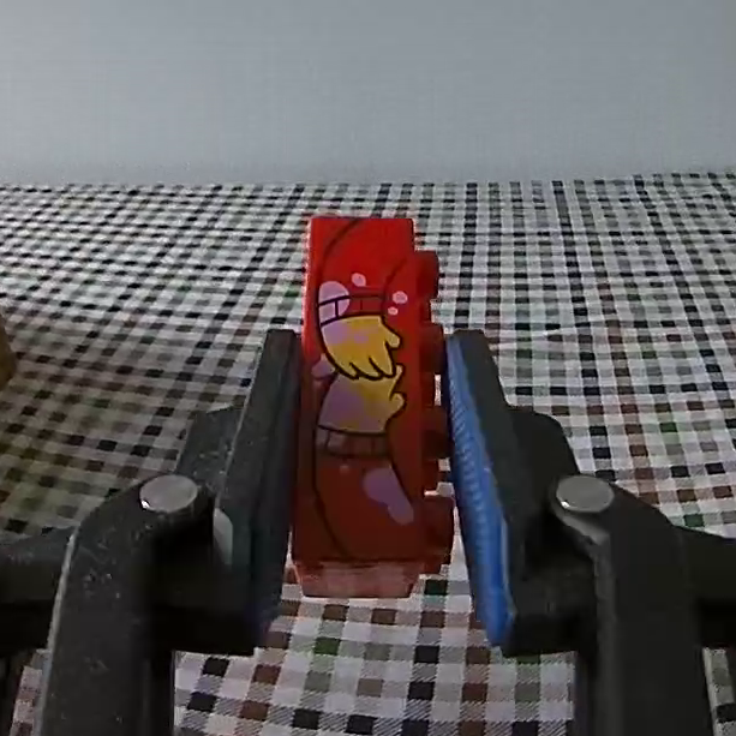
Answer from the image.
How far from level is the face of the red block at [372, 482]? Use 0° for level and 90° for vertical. 46°
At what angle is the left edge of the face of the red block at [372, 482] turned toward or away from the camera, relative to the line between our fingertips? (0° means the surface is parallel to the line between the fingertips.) Toward by 1°
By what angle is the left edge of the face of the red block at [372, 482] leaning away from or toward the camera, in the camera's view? Toward by 2°
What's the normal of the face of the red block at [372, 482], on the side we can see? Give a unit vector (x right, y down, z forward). [0.03, -0.14, -0.99]
